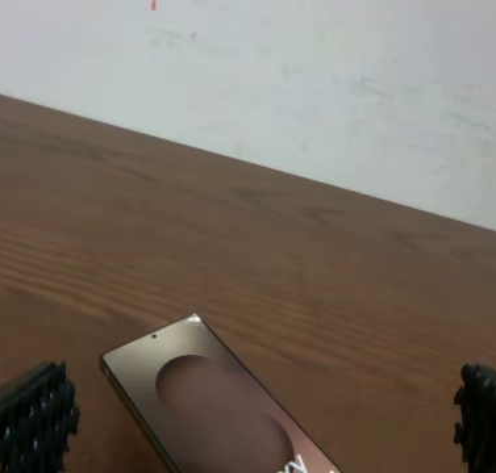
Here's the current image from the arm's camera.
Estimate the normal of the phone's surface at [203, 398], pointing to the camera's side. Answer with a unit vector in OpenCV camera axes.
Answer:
x=0.21, y=-0.81, z=-0.55
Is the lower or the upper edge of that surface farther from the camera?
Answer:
Upper.
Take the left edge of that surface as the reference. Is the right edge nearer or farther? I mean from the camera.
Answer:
Farther.
